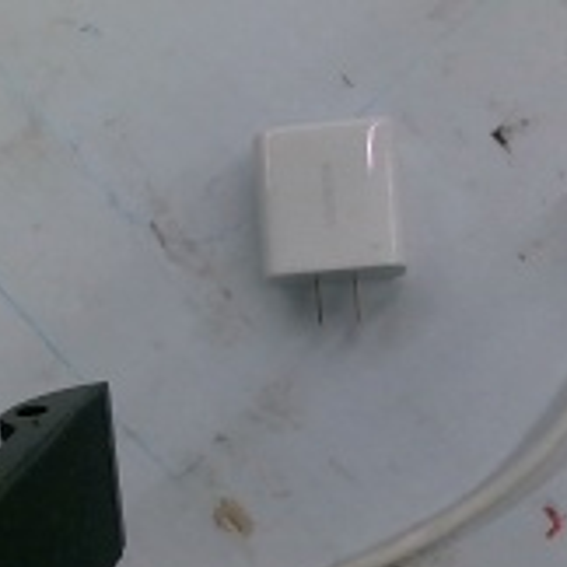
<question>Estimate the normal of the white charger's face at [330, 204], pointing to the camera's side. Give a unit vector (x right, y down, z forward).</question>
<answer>[-0.14, -0.19, -0.97]</answer>
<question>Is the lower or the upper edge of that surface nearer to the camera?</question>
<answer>the lower edge</answer>
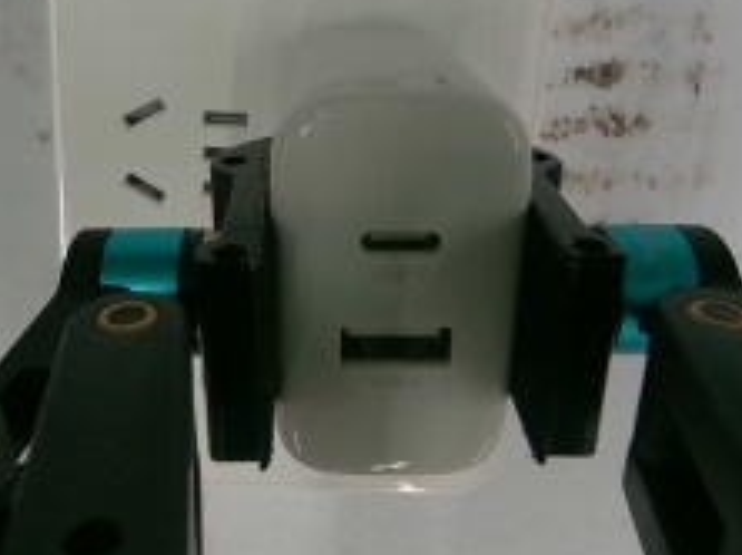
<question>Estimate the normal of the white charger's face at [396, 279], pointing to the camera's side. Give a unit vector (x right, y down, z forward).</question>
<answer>[0.09, 0.36, -0.93]</answer>
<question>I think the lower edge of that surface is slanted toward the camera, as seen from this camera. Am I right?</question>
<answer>no</answer>
